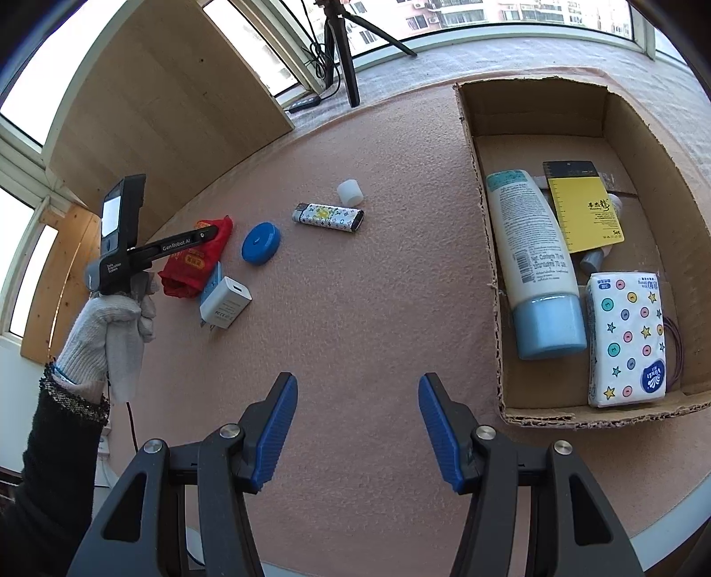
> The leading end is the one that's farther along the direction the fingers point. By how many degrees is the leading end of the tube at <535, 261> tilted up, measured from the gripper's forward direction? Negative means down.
53
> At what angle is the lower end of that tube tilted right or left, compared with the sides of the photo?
Right by 14°
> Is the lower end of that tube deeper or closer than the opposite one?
Closer
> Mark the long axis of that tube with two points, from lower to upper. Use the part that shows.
<551, 357> and <503, 169>
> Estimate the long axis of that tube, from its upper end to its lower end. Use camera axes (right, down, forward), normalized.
x=-0.09, y=0.89, z=-0.45
